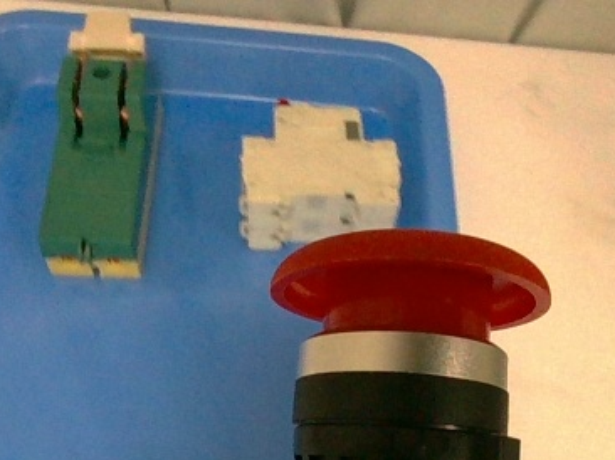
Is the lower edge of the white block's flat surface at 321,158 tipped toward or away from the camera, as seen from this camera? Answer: toward
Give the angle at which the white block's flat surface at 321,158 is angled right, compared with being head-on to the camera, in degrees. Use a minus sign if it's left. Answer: 7
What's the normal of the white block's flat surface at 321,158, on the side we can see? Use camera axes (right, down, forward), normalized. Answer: [0.07, -0.66, -0.75]
